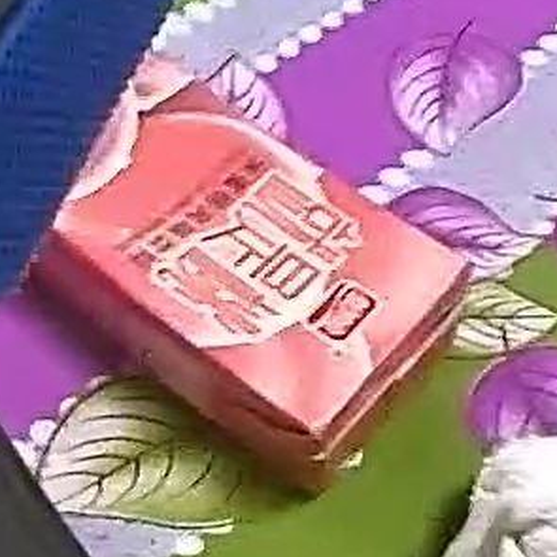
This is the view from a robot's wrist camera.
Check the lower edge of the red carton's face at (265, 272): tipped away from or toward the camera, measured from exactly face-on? Toward
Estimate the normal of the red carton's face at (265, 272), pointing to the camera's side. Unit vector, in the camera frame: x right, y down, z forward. x=0.00, y=-0.51, z=-0.86
